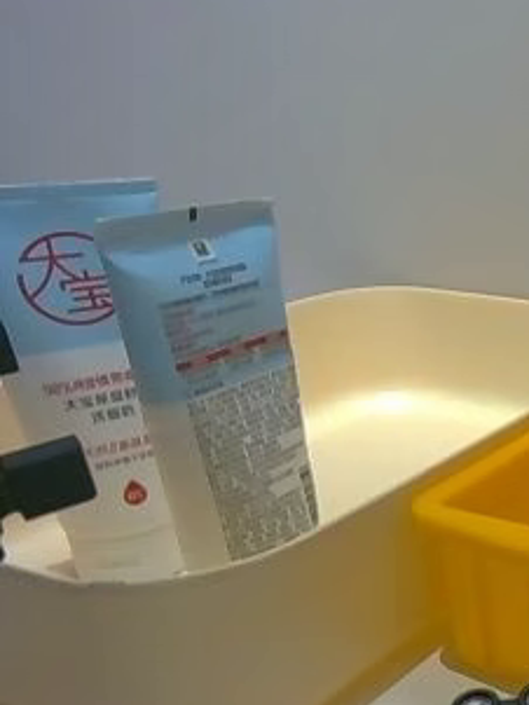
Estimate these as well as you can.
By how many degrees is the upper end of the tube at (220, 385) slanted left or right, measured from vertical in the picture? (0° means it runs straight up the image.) 12° left
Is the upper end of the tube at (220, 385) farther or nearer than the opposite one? nearer
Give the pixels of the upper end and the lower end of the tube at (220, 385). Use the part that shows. (183, 205) and (256, 556)
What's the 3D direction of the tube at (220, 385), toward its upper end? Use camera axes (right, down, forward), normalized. (-0.15, -0.98, -0.11)
